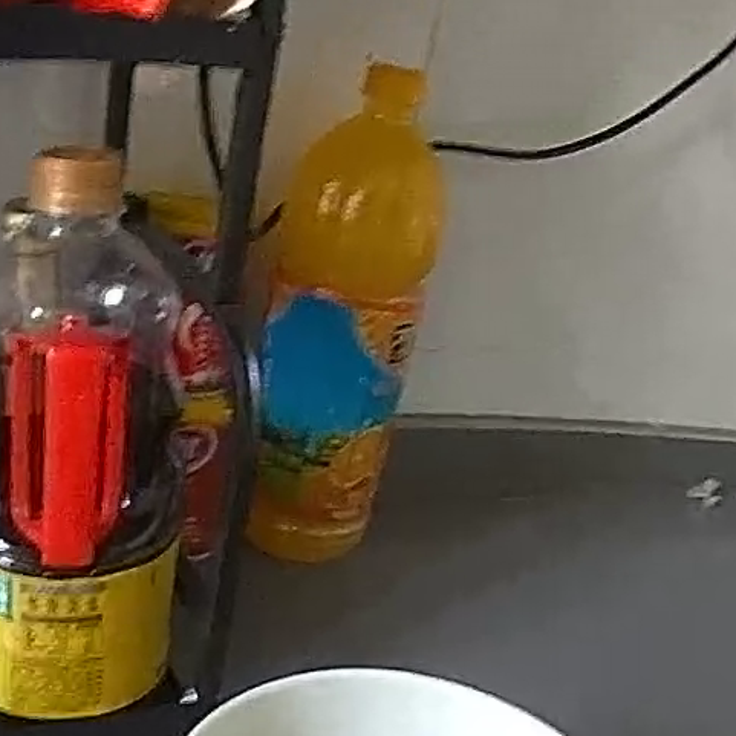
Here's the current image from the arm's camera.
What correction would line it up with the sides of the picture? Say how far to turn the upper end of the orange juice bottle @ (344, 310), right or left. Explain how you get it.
Ends: upper (384, 63); lower (301, 561)
Result: Turn it 10 degrees left
